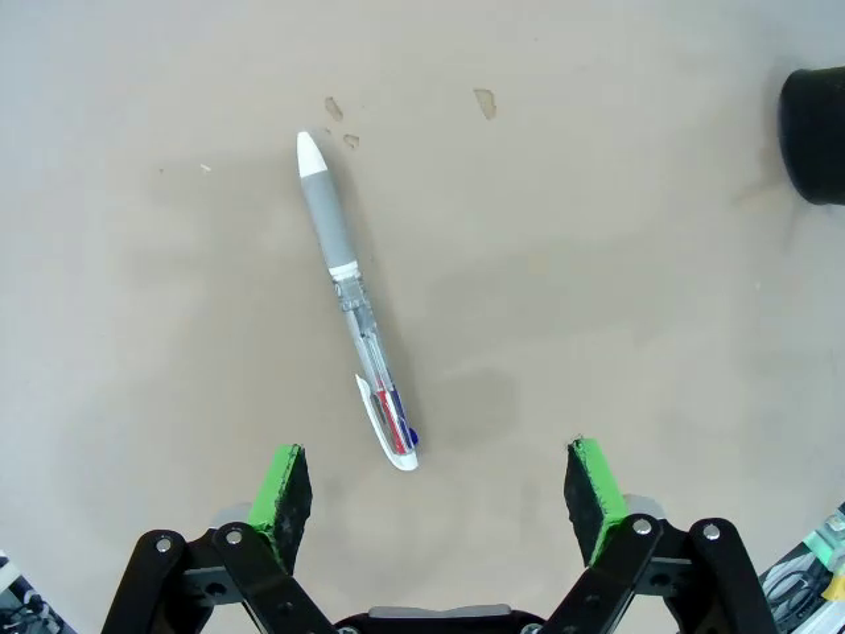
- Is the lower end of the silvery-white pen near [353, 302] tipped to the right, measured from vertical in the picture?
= Yep.
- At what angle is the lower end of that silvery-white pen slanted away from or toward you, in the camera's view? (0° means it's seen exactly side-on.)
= 15° away from me.
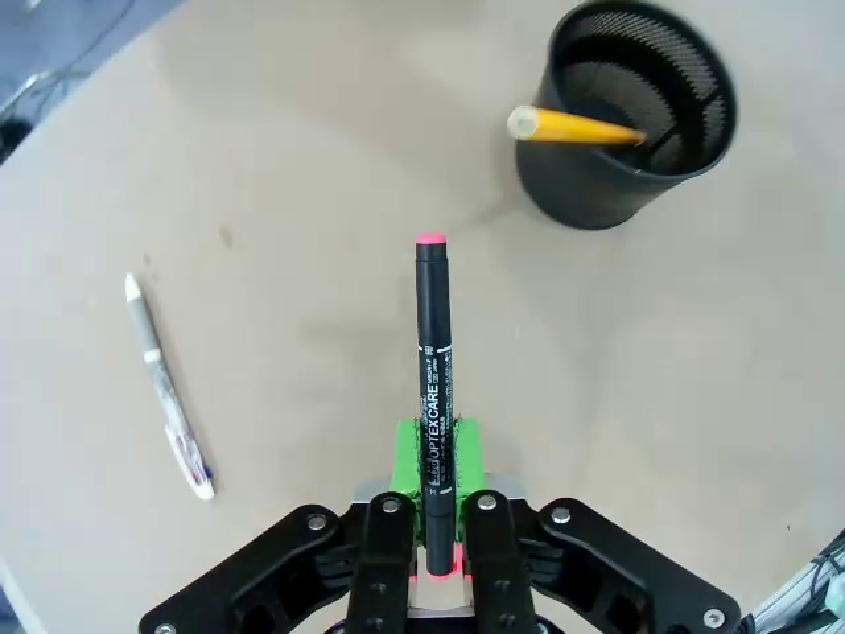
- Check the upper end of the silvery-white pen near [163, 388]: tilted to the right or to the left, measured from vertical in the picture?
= To the left.
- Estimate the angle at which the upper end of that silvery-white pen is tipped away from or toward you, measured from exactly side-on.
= 3° away from me.
